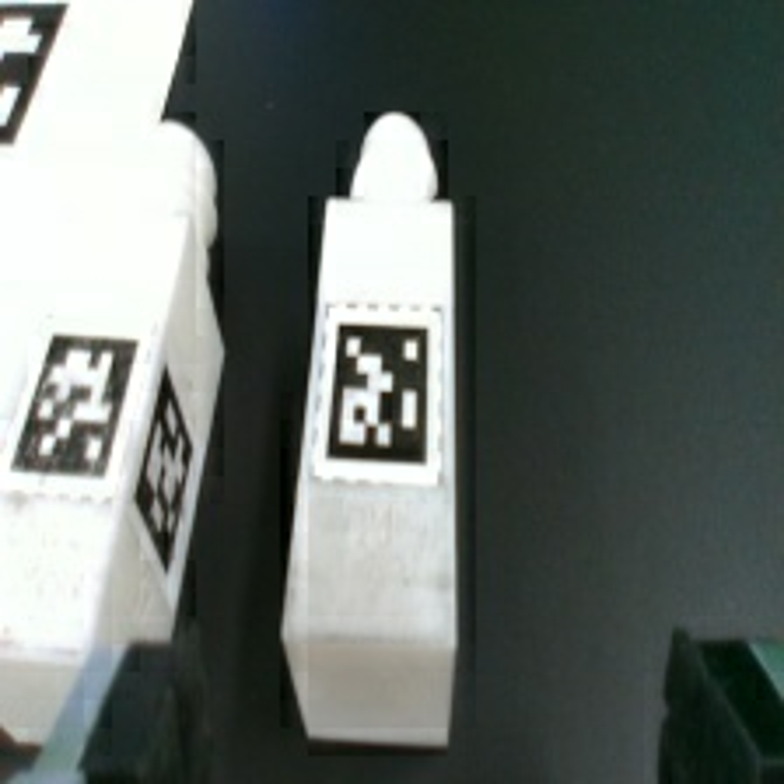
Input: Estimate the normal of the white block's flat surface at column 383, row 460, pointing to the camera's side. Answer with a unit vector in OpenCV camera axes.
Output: [-0.04, -0.62, -0.78]
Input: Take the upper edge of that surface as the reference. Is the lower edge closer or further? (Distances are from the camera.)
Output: closer
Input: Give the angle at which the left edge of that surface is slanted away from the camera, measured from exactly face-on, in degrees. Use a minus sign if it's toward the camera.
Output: 3
